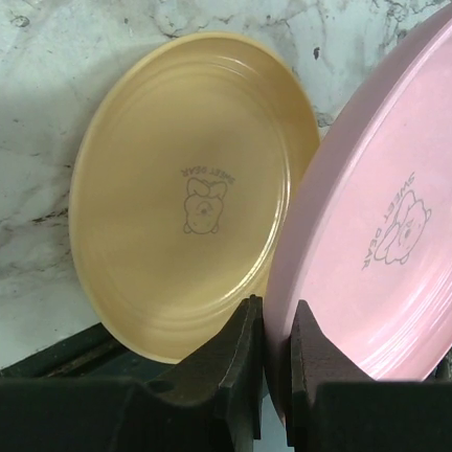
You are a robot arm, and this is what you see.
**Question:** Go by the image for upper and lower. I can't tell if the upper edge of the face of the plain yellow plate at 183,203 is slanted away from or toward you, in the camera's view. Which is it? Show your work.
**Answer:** Normal (right, down, forward): [0.68, 0.18, -0.71]
Result: toward me

